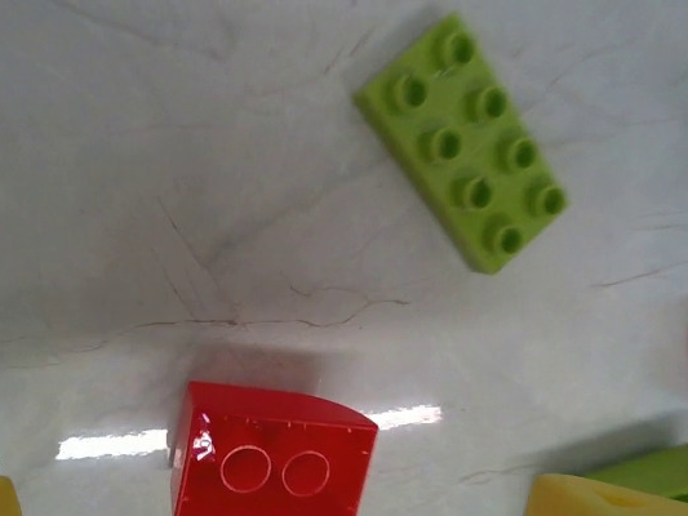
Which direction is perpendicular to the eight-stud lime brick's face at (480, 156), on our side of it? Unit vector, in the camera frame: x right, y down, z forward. x=0.34, y=0.11, z=-0.93
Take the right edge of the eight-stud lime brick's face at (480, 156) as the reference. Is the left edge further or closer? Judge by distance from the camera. Closer
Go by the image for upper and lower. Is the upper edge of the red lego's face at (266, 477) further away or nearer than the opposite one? Nearer
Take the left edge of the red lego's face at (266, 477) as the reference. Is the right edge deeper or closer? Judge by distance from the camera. Deeper
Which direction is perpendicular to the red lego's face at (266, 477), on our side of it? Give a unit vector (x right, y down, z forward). x=0.39, y=0.07, z=-0.92
